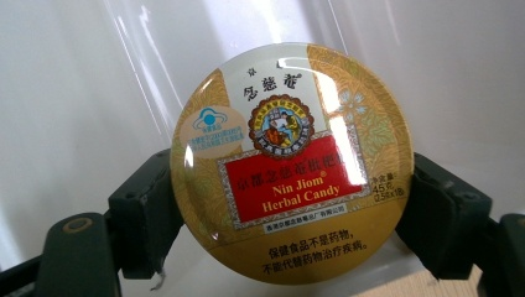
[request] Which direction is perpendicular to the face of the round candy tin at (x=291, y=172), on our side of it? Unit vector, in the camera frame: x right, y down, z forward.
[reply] (0.00, 0.08, -1.00)
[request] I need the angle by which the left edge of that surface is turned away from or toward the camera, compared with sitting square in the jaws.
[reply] 0°
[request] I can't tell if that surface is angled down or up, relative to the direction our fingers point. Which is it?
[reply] Up
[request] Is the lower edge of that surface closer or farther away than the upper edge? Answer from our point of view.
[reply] Farther away
